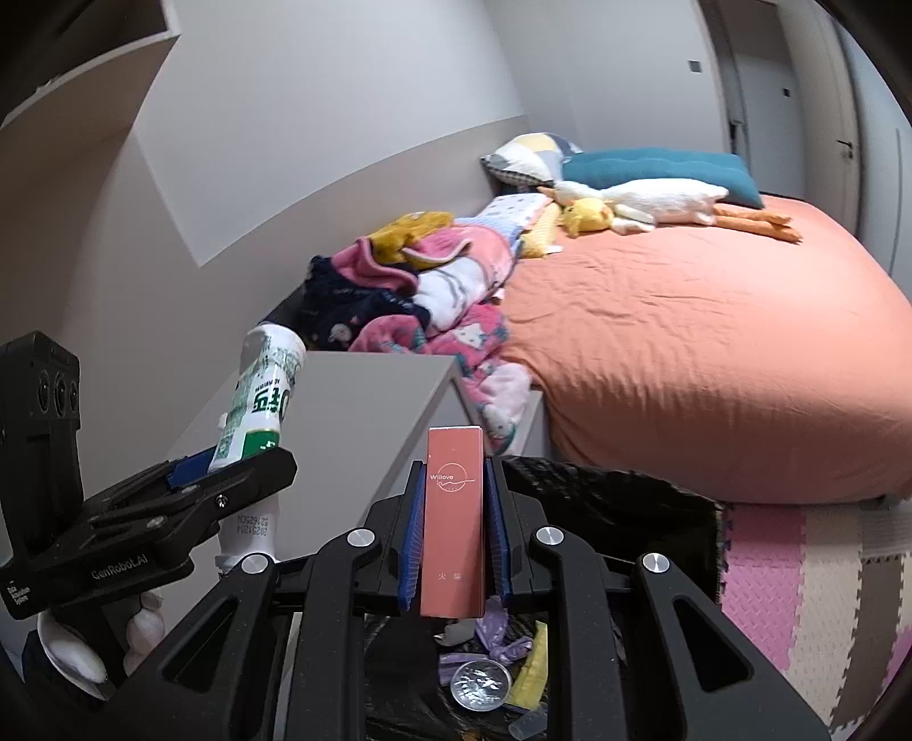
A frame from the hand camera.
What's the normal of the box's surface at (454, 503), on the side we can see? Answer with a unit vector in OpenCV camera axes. [-0.07, -0.60, -0.80]
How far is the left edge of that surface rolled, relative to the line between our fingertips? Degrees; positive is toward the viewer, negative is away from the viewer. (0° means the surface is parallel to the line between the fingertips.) -4
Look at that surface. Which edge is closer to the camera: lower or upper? lower
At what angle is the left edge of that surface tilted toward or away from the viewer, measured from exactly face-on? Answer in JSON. {"direction": "away", "degrees": 4}
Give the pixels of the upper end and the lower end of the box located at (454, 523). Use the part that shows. (455, 426) and (454, 618)
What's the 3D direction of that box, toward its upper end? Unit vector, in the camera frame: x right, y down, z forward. [0.01, -0.81, 0.58]
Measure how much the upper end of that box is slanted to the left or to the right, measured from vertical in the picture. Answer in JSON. {"direction": "none", "degrees": 0}
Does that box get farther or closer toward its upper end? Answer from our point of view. farther
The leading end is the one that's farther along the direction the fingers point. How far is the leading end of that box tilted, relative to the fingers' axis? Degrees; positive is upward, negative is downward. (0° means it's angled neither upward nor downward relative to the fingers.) 42
